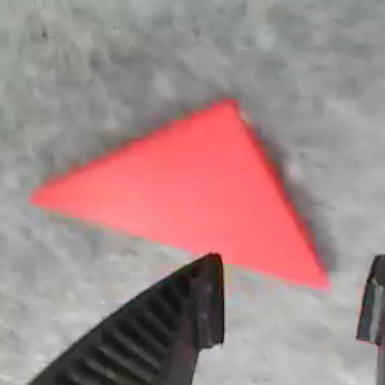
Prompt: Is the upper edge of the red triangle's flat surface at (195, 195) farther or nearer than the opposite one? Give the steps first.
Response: Normal (right, down, forward): x=-0.20, y=0.46, z=-0.86
Result: nearer

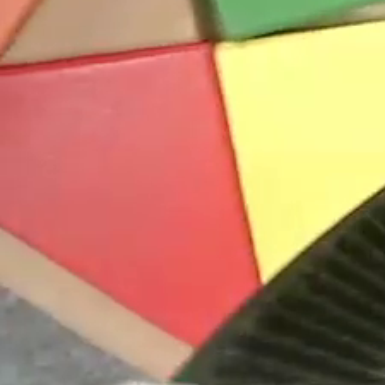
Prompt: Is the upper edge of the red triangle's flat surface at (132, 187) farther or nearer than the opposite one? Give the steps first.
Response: Normal (right, down, forward): x=-0.33, y=0.32, z=-0.89
Result: nearer

